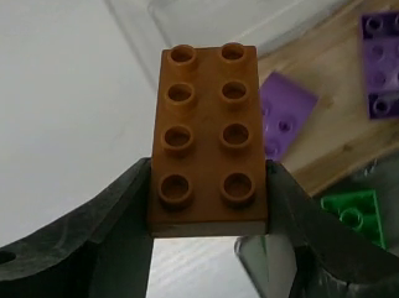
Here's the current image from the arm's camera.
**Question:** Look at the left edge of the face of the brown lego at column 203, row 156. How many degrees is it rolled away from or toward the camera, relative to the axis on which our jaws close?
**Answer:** 3 degrees away

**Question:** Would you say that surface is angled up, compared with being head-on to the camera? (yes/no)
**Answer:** Yes

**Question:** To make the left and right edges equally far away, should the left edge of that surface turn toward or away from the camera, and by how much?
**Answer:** Turn it 7 degrees toward the camera

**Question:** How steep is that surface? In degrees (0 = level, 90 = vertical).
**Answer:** 37 degrees

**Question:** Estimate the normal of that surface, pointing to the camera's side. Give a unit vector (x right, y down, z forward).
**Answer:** (-0.11, -0.55, -0.83)

